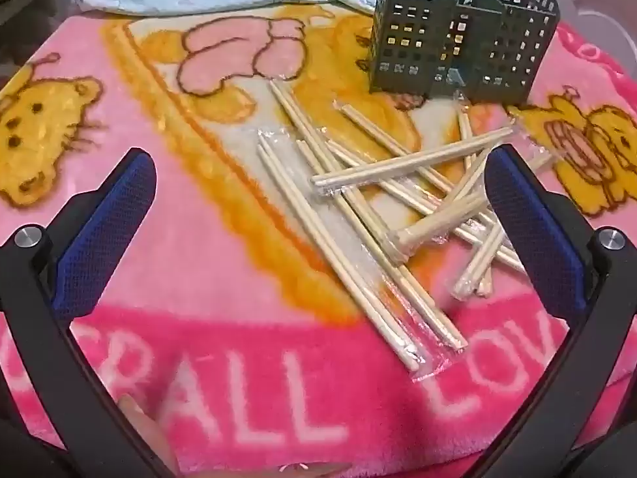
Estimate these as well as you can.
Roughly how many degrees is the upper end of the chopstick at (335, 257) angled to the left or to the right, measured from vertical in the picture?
left by 36°
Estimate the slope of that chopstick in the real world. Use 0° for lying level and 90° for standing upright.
2°
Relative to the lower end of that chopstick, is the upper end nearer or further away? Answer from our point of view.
further away
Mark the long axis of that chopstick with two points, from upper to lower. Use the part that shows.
(257, 139) and (420, 368)
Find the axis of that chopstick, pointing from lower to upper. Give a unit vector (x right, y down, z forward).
[-0.48, -0.74, 0.48]
